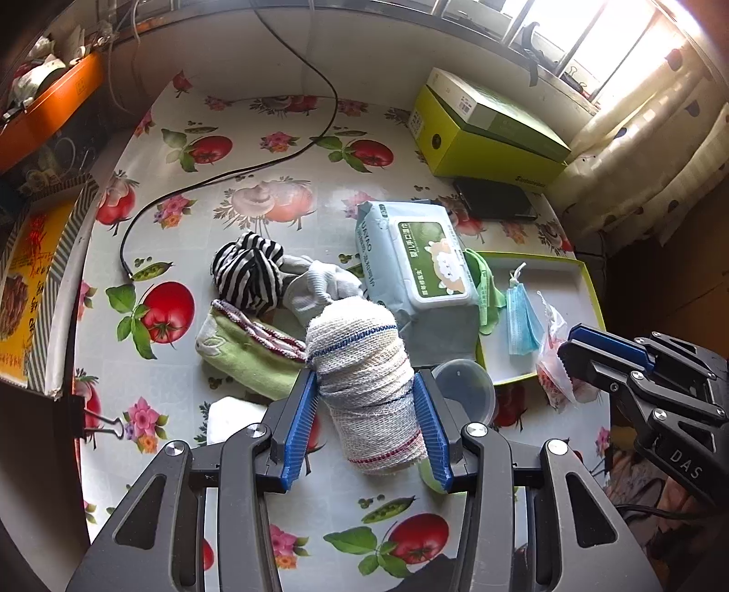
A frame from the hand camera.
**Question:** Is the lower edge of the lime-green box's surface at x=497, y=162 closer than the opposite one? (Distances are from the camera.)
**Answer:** no

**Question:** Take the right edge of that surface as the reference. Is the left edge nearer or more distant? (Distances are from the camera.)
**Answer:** nearer

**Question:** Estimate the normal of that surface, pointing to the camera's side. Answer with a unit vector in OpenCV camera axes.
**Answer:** x=0.19, y=0.92, z=-0.34

